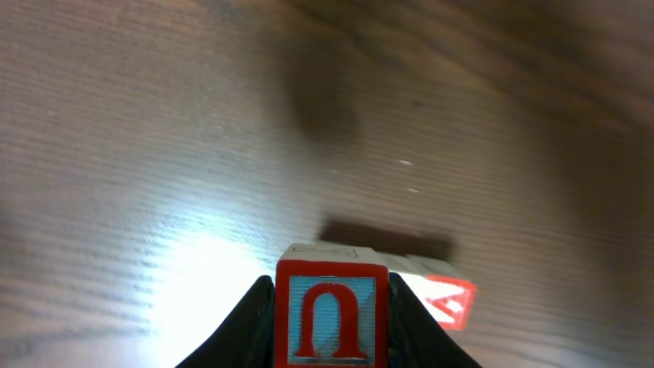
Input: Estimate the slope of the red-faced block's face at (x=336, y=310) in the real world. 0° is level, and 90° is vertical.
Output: 20°
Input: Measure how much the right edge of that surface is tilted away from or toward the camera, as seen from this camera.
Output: 7° away from the camera
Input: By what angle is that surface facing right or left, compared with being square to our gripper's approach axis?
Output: 6° right
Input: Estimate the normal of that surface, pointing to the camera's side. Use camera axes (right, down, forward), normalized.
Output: (0.08, -0.17, -0.98)
